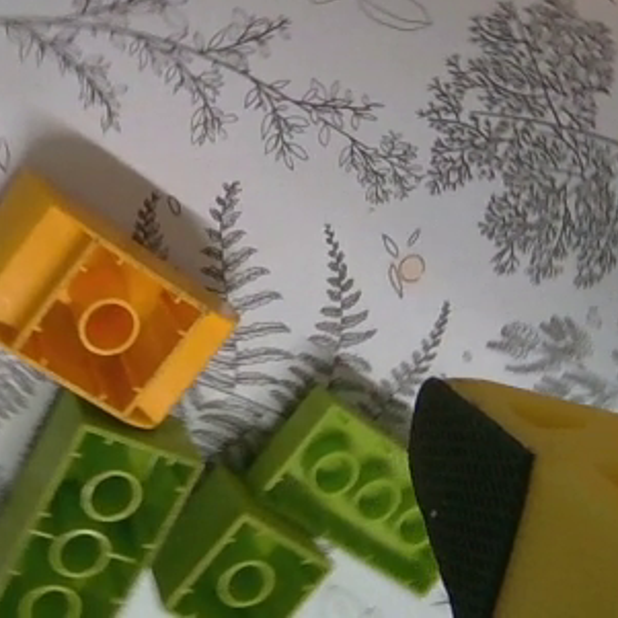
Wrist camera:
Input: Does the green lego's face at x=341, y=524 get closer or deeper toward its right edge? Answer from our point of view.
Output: Deeper.
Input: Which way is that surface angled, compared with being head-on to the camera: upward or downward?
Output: Downward.
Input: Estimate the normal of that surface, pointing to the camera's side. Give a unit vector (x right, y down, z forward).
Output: x=0.42, y=0.38, z=-0.82
